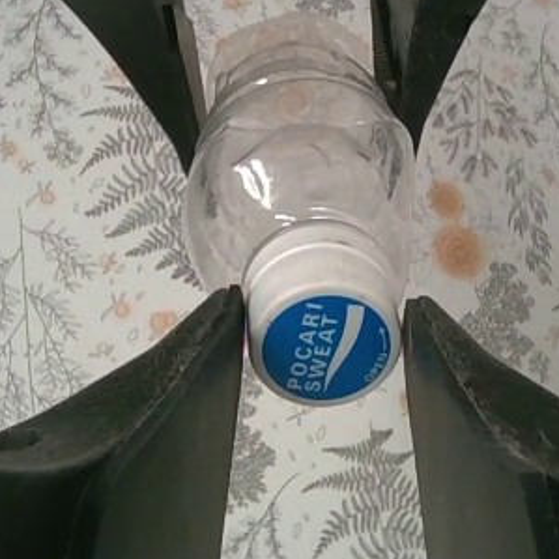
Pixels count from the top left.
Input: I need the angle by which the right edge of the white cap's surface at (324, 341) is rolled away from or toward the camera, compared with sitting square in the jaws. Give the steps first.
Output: Normal (right, down, forward): x=0.02, y=0.49, z=-0.87
Line between the fingertips: x=1.00, y=0.01, z=-0.07
Result: Away from the camera by 5°.
